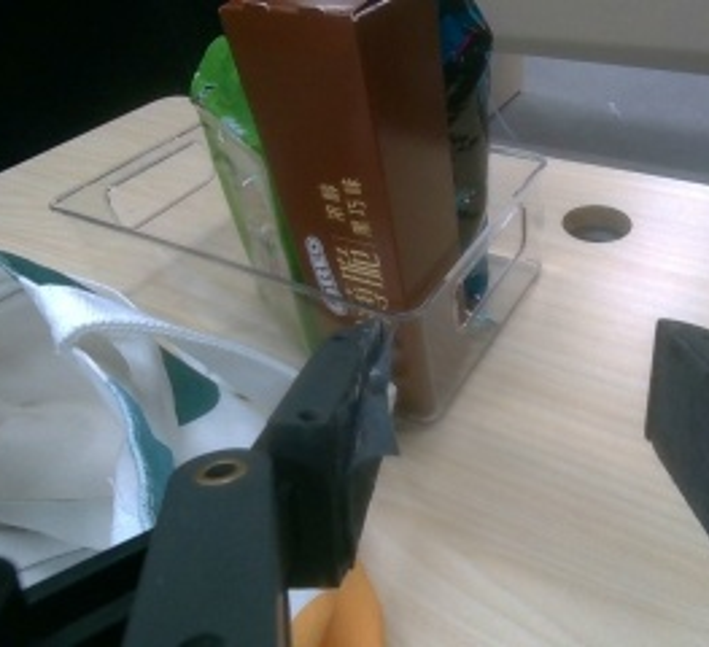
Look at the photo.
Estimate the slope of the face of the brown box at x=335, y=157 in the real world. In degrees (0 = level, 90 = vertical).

90°

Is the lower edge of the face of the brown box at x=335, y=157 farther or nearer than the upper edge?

farther

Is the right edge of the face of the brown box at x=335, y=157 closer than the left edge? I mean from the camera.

yep

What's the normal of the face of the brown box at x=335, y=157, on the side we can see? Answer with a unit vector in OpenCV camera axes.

x=-0.51, y=0.64, z=-0.58

